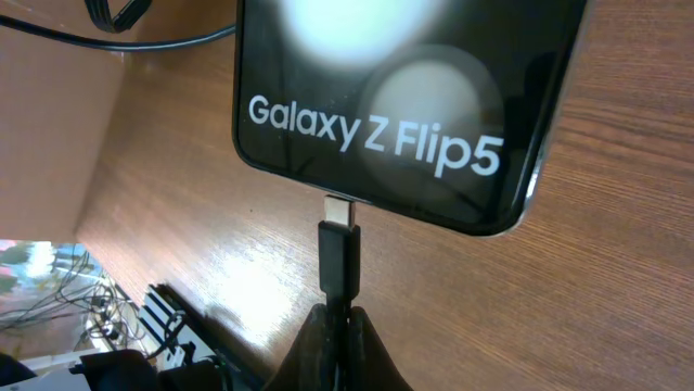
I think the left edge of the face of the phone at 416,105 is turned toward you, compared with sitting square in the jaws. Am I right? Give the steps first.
Normal (right, down, forward): (-0.44, 0.14, -0.88)
Line between the fingertips: (1.00, 0.01, 0.00)
Result: No.

